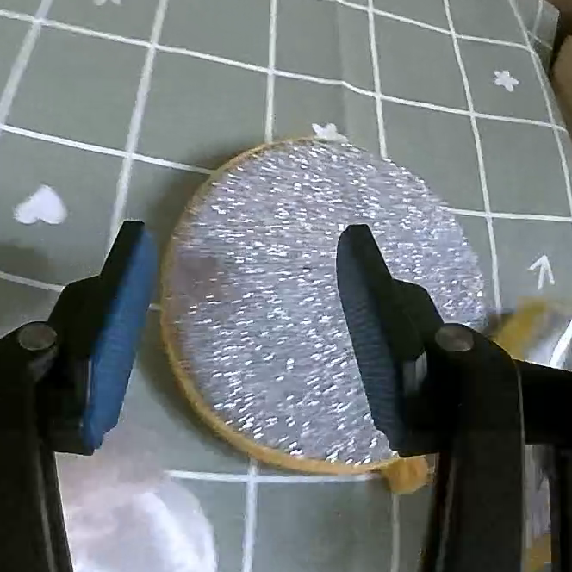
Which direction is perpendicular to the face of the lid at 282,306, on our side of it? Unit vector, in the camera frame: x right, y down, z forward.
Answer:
x=0.28, y=-0.24, z=-0.93
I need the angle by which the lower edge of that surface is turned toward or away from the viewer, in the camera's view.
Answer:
12 degrees toward
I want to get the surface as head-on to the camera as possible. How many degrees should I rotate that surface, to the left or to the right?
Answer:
Turn it 16 degrees left
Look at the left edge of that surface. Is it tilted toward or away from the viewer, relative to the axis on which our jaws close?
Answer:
Toward
